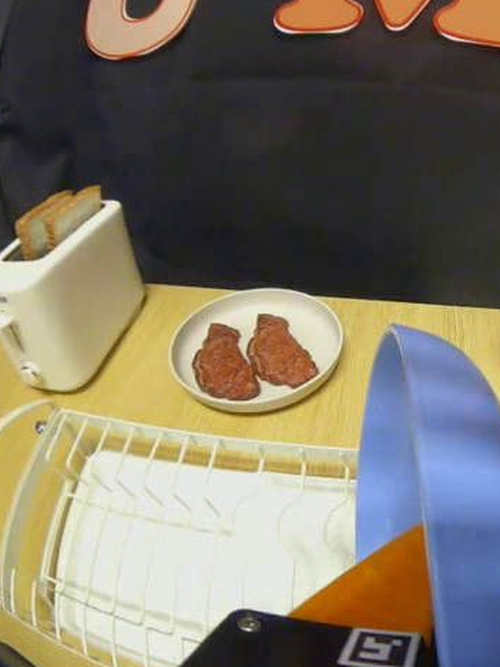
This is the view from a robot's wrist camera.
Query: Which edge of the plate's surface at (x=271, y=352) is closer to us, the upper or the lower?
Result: Lower.
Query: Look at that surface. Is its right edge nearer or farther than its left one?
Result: Nearer.
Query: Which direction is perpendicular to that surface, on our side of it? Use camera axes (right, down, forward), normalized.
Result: (-0.12, -0.76, -0.64)
